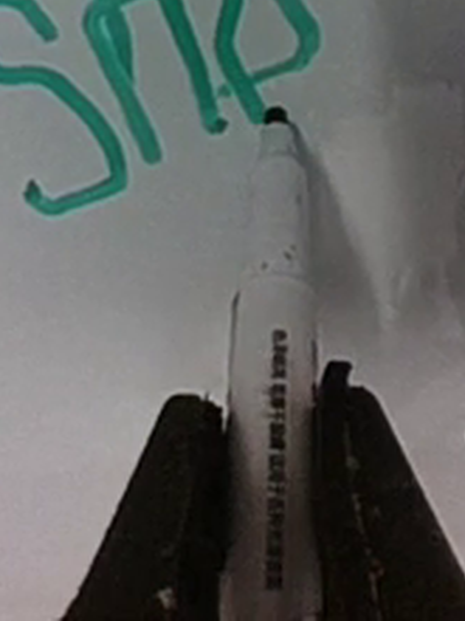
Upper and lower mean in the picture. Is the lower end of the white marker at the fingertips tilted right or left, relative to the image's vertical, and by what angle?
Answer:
left by 2°
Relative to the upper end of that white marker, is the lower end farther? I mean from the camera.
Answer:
no
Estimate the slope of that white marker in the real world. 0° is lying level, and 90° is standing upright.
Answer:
30°
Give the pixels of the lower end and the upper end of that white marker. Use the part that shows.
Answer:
<265, 620> and <279, 108>
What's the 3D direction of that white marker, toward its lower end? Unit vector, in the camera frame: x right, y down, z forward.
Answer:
[-0.05, 0.64, -0.76]
